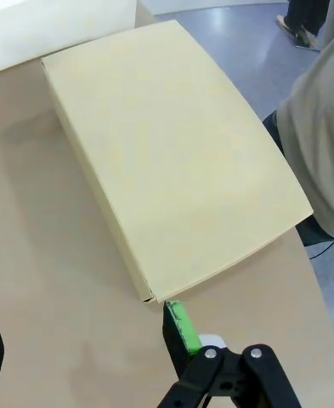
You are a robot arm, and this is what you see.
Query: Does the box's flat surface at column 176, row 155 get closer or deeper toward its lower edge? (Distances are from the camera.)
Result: closer
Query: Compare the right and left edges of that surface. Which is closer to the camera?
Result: left
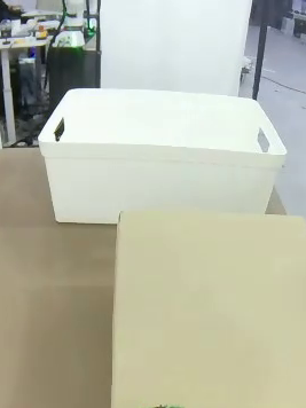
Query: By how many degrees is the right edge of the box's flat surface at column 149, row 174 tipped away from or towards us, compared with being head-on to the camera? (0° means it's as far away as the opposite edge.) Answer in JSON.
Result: {"direction": "towards", "degrees": 2}
